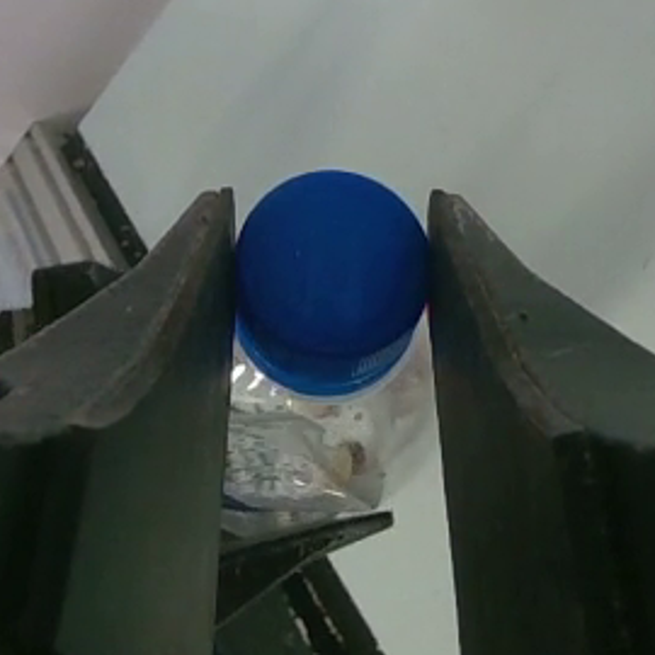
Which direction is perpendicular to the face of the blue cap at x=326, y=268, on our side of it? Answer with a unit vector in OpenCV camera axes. (0.10, -0.16, -0.98)
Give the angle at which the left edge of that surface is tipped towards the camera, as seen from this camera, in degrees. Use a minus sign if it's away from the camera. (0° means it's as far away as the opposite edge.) 6
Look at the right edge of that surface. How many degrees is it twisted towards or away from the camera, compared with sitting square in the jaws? 7° away
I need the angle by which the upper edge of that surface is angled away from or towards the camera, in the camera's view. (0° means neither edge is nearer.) 13° away
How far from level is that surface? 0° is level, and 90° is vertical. 45°
